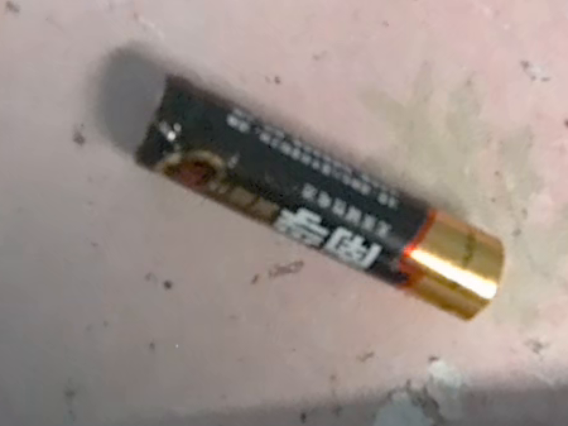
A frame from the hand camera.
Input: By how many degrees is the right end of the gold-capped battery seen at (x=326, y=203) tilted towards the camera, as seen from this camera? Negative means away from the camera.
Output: -14
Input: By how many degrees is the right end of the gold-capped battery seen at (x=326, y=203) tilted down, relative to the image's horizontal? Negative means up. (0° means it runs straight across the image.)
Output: 26
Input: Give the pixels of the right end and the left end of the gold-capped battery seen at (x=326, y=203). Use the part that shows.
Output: (x=497, y=288) and (x=151, y=117)
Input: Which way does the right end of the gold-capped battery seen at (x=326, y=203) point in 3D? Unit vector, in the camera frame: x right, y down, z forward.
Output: x=0.89, y=0.40, z=0.19
